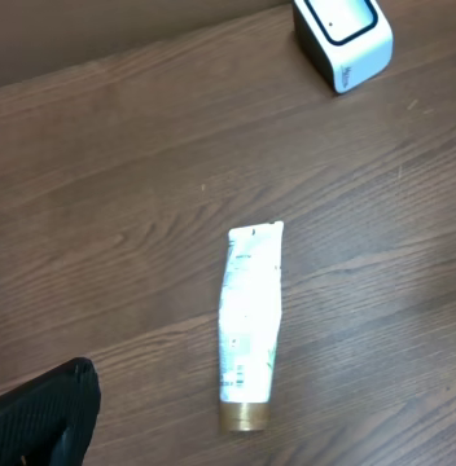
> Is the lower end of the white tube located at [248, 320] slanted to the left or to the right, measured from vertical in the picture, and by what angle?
4 degrees left.
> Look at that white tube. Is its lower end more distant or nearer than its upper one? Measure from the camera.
Nearer.
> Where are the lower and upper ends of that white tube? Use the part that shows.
[240, 430] and [256, 219]
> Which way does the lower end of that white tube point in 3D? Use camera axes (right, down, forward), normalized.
[-0.10, 0.92, -0.38]
